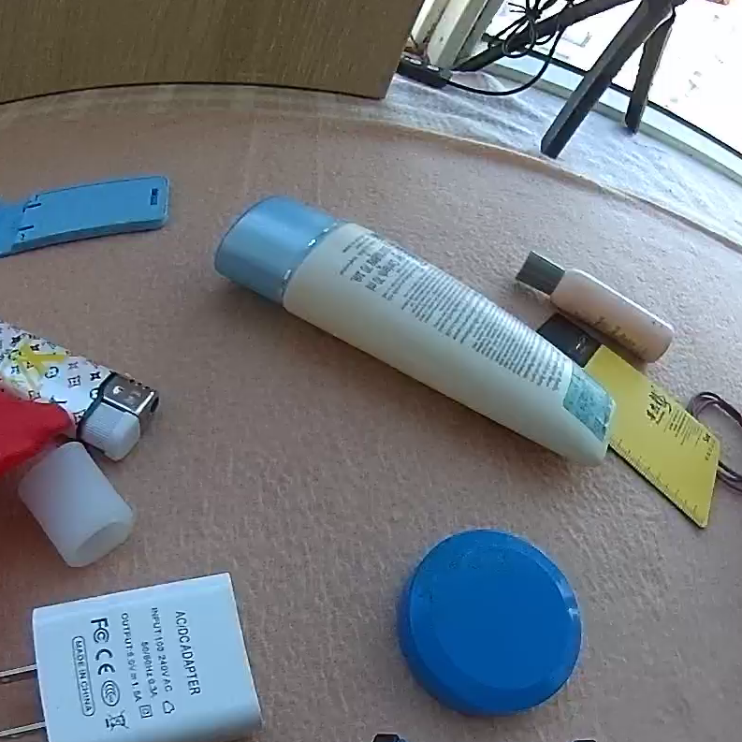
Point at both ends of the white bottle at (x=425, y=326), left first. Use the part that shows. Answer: (x=227, y=229) and (x=614, y=443)
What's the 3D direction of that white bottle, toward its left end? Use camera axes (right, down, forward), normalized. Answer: x=-0.87, y=-0.49, z=0.08
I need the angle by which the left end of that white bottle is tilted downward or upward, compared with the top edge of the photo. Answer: 29° upward
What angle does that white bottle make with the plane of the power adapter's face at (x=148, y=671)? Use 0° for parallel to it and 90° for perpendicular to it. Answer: 1°
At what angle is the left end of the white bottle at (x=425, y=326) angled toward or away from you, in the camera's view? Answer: 3° away from me
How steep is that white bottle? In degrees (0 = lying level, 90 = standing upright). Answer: 2°
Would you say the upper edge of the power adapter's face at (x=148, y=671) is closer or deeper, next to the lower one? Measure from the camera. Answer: deeper
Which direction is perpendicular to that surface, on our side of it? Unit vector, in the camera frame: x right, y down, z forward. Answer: x=0.26, y=-0.63, z=-0.73
